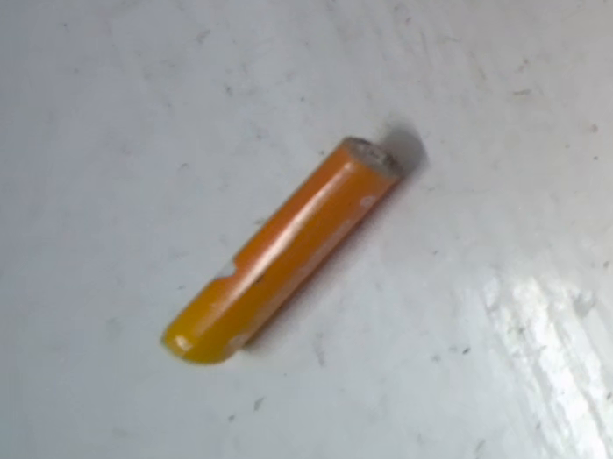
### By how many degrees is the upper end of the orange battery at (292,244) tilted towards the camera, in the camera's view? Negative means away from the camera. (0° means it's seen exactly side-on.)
29

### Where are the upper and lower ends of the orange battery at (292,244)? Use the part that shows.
(379,146) and (189,361)

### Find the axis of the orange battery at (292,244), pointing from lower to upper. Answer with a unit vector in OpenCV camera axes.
[0.51, -0.73, -0.46]

